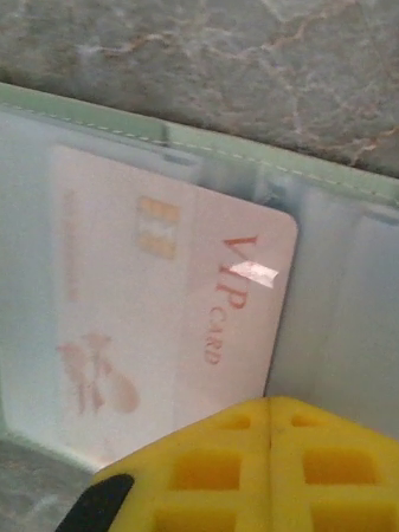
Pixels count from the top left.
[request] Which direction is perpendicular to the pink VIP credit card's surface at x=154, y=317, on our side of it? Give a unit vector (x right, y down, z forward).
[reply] [-0.50, 0.37, -0.78]
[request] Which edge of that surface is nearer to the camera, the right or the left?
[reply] Right
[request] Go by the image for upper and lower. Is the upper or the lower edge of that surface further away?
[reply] Lower
